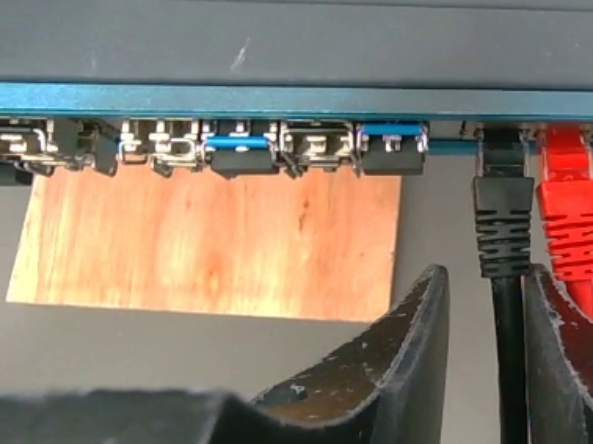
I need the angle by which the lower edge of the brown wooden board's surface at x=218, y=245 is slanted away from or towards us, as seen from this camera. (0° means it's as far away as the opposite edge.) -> 7° towards
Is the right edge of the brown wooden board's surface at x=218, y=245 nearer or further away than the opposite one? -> nearer
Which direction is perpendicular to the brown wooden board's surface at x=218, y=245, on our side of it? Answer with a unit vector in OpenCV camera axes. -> [-0.15, -0.16, -0.98]
